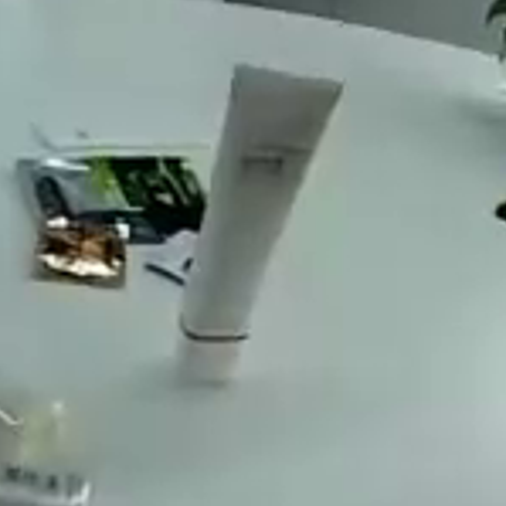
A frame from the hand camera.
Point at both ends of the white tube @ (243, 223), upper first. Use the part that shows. (290, 68) and (196, 379)
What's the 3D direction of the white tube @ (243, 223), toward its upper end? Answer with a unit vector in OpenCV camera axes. [0.26, -0.85, -0.46]
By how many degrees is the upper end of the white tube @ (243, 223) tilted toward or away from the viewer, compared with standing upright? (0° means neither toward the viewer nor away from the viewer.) 2° away from the viewer.
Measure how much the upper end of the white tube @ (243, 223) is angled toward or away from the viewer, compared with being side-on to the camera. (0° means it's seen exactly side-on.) 27° toward the viewer.
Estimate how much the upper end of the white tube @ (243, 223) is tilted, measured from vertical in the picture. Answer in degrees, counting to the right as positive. 17
